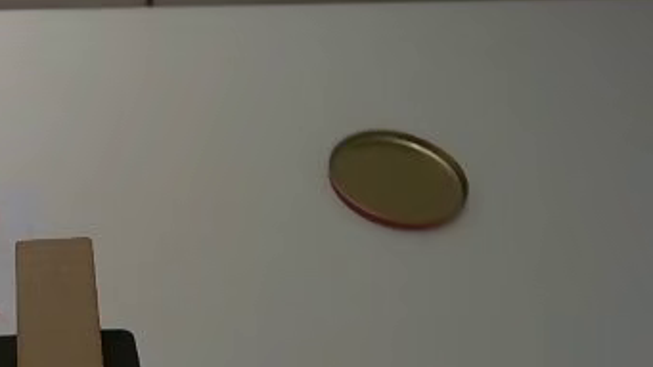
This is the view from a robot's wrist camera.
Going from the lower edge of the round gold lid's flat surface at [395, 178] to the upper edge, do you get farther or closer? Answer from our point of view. farther
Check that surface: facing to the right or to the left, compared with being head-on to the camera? to the right
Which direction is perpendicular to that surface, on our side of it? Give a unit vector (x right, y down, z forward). x=0.23, y=-0.63, z=-0.74
